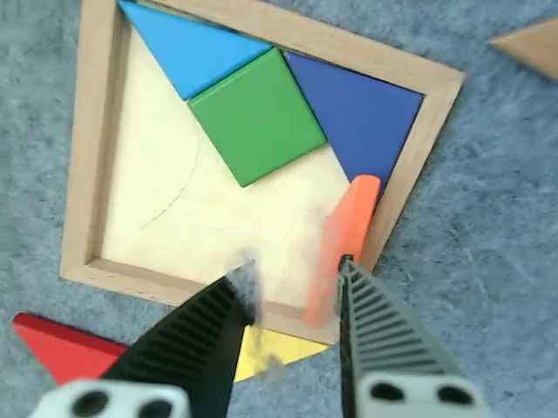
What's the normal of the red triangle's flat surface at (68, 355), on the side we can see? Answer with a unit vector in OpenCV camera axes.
x=0.01, y=0.44, z=-0.90
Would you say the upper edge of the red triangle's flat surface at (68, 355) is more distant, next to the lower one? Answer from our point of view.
no
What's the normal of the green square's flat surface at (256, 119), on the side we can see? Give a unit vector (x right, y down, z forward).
x=-0.05, y=0.48, z=-0.87
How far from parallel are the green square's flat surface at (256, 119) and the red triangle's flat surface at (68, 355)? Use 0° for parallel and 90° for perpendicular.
4 degrees
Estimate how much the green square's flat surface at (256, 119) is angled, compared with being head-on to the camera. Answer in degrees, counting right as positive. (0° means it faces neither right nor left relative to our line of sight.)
-6
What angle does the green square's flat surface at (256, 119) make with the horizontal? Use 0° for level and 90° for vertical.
3 degrees
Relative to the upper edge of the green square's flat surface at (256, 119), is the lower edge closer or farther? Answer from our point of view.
farther
